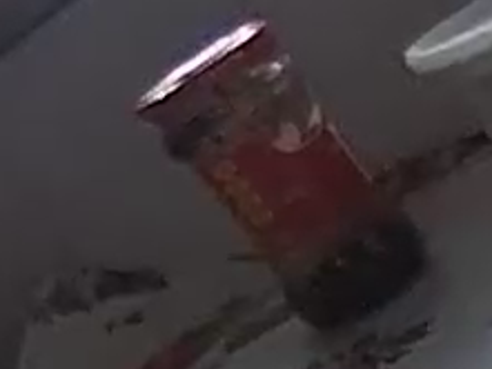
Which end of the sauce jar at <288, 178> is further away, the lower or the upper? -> Lower.
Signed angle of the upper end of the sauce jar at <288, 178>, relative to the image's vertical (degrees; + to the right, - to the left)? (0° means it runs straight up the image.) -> -38
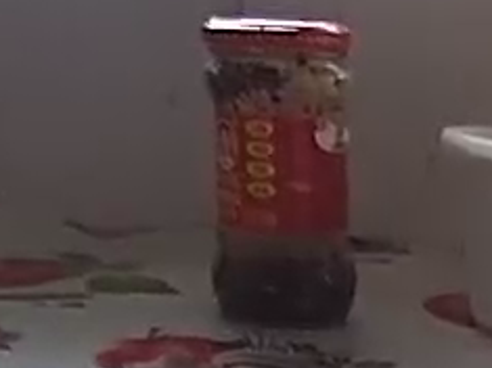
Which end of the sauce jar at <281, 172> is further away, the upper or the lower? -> Lower.
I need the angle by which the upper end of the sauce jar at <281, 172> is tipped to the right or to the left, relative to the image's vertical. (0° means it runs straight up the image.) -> Left by 1 degree.
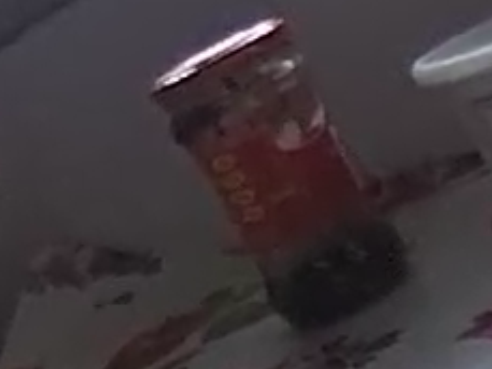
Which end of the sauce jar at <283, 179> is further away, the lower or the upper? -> Lower.
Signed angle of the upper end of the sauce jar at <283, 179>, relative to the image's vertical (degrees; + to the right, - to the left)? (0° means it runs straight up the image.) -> -29
